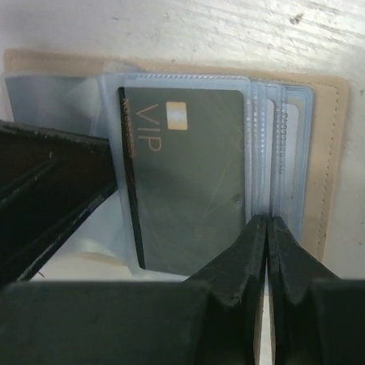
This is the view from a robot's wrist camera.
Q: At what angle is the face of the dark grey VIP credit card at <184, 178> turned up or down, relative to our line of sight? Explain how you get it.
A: Normal (right, down, forward): x=-0.38, y=0.32, z=-0.87
Result: 20° down
